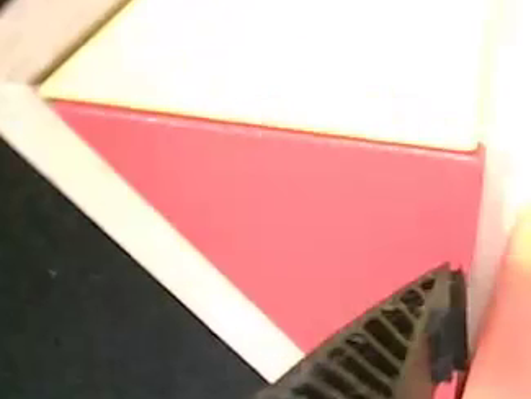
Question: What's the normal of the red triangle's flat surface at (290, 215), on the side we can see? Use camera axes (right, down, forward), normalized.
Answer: [-0.29, 0.40, -0.87]

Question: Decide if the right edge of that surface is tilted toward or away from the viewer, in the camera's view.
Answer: toward

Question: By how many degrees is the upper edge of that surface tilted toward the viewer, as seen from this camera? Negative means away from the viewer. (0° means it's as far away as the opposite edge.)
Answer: 26

